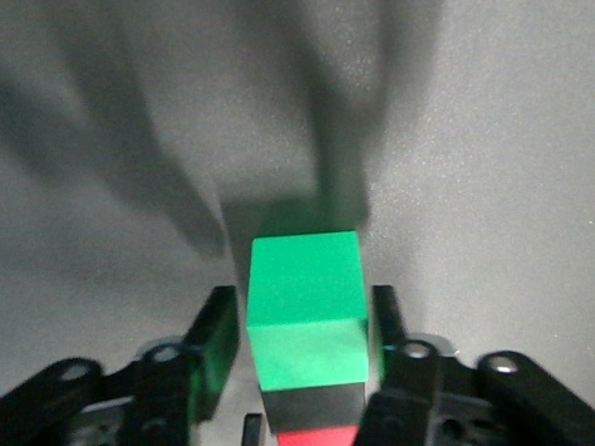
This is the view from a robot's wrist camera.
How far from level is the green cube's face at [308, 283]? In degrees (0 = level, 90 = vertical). 85°
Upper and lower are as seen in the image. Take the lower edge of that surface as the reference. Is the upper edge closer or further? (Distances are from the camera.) further
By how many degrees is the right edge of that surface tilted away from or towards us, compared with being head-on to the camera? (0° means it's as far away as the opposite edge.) 3° towards
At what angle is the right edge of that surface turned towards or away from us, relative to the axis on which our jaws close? 1° away
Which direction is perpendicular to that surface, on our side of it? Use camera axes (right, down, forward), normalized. x=-0.05, y=-0.76, z=-0.65
